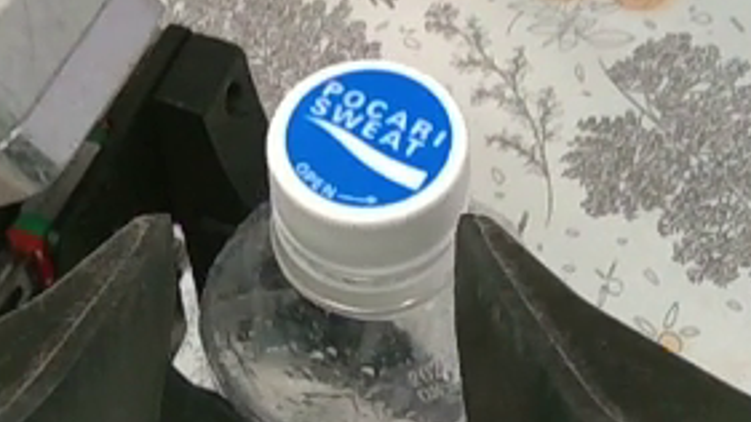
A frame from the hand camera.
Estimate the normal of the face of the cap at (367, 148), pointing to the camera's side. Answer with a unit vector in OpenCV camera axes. [-0.01, -0.48, -0.88]
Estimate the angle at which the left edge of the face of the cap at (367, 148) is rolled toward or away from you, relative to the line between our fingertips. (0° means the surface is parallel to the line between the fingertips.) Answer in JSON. {"direction": "away", "degrees": 3}
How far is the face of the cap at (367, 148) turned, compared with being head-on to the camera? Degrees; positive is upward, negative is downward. 32
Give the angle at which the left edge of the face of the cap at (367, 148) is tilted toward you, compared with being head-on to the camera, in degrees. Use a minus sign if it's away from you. -1
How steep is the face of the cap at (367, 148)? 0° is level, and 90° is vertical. 24°.
